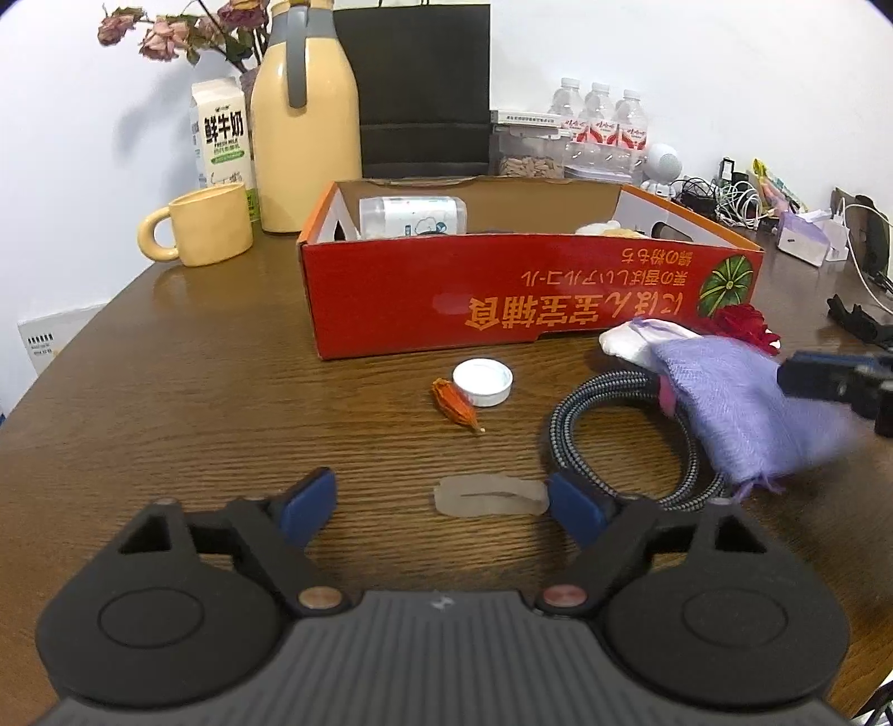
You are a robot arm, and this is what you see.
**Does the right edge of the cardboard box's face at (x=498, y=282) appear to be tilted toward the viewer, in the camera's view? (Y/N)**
N

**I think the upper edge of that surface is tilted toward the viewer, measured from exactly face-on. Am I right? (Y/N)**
Y

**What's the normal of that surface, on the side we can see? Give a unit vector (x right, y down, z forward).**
x=0.17, y=0.59, z=-0.79

